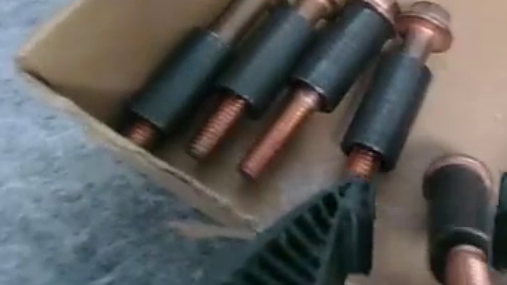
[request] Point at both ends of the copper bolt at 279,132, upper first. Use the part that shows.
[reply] 314,90 and 244,176
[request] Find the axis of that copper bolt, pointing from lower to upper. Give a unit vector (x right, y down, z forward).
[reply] [0.62, -0.77, 0.14]
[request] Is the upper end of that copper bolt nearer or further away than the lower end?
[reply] further away
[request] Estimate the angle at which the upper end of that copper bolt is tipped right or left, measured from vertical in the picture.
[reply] 39° right
